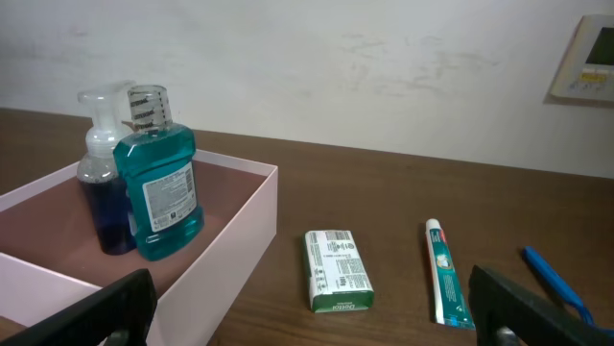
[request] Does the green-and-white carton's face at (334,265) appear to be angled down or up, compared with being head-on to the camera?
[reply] up
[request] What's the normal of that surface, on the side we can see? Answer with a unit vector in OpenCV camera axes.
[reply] x=0.03, y=-0.87, z=-0.49
